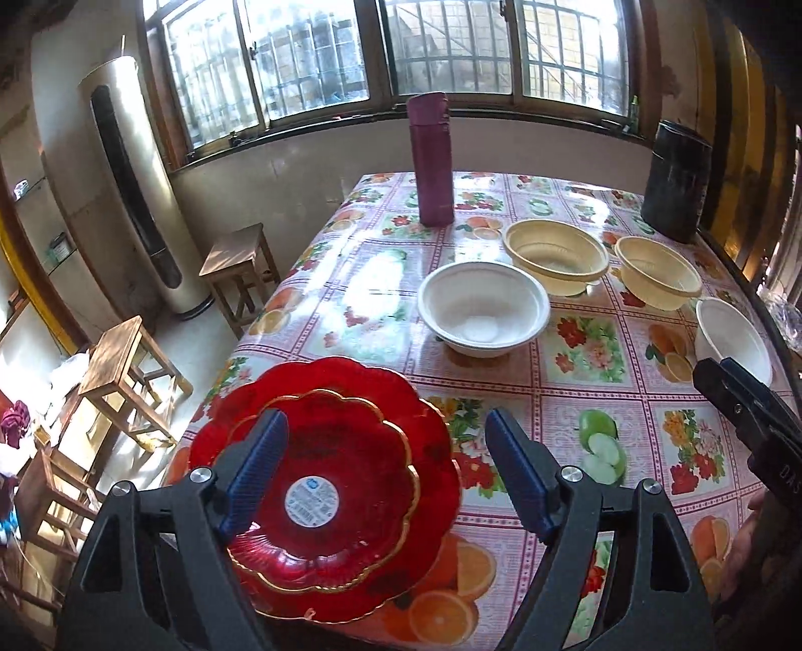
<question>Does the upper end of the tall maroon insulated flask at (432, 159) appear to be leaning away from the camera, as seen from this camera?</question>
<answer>Nope.</answer>
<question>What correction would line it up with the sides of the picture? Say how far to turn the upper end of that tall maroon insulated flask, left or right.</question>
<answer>Turn it right by 5°.</answer>
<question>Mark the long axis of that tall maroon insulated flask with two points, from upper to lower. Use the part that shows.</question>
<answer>(426, 92) and (437, 226)</answer>
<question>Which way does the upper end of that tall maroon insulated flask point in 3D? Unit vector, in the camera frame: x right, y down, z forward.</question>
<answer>[-0.10, -0.70, -0.71]</answer>
